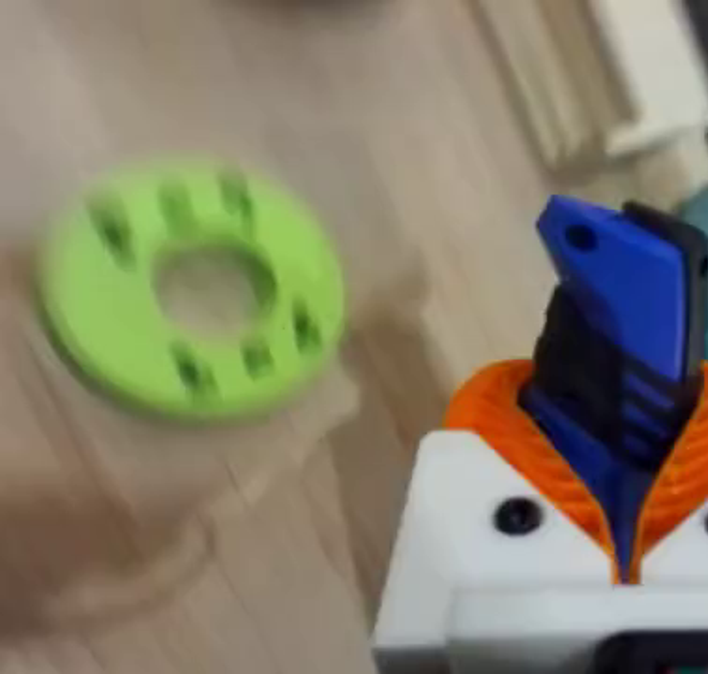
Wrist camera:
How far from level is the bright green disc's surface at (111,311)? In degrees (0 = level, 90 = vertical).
1 degree.
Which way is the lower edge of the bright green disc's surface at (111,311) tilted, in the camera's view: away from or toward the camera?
Toward the camera.
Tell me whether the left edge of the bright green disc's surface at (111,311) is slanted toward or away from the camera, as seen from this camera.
Toward the camera.
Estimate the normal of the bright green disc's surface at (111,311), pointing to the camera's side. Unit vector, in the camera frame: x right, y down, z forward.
[0.43, -0.20, -0.88]
